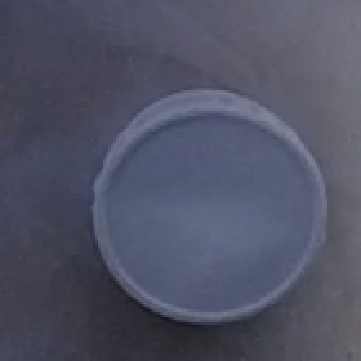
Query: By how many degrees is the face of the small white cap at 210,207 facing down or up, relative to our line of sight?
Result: Down by 15°
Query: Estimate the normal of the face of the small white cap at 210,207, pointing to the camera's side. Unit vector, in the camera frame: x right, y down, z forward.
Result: (-0.01, 0.23, -0.97)
